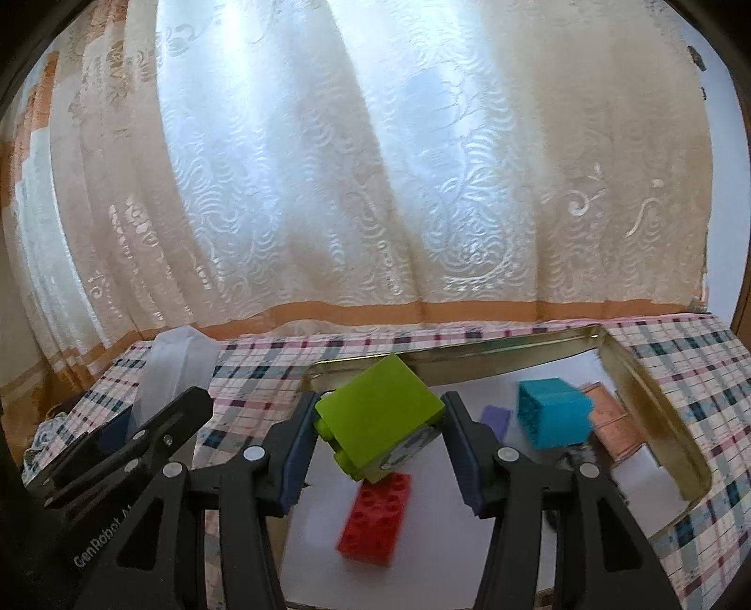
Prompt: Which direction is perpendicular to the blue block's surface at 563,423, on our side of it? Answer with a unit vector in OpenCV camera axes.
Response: x=-0.21, y=0.01, z=-0.98

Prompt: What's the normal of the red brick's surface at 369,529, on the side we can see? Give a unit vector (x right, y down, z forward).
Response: x=-0.15, y=-0.89, z=-0.43

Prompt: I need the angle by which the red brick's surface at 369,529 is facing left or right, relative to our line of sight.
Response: left by 10 degrees

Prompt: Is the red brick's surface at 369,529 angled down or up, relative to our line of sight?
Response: up

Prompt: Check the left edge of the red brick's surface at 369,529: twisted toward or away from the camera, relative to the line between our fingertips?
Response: away from the camera

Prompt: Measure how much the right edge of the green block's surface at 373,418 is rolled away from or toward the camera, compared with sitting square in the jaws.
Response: toward the camera by 7 degrees

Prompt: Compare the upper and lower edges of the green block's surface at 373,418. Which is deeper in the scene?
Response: the upper edge

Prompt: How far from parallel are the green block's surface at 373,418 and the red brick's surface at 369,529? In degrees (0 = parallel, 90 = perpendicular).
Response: 22 degrees

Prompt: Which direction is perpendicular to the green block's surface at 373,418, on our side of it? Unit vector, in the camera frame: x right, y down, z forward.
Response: x=-0.13, y=-0.67, z=-0.73

